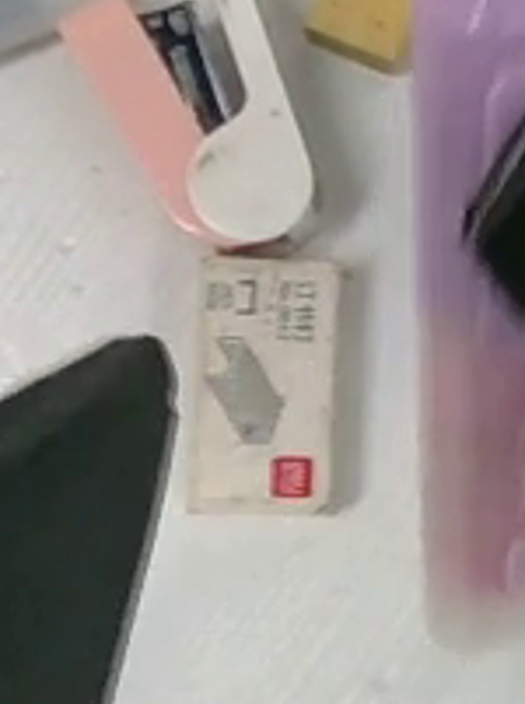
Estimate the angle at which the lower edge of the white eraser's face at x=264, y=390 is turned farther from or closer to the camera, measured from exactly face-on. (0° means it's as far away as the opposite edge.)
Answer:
2 deg closer to the camera
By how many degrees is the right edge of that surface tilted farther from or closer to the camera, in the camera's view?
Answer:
3 deg closer to the camera
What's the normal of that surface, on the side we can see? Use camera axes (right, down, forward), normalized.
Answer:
(-0.06, -0.07, -1.00)
